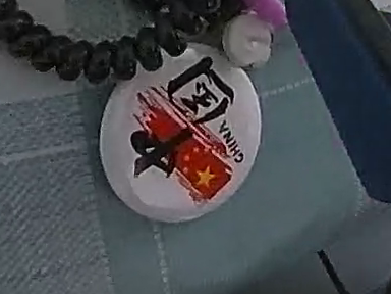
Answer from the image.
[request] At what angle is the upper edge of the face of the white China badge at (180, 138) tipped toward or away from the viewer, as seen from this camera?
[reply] 8° toward the viewer
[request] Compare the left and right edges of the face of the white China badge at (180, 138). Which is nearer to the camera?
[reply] the left edge
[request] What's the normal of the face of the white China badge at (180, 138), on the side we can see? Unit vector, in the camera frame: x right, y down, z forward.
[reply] x=0.55, y=0.12, z=-0.82
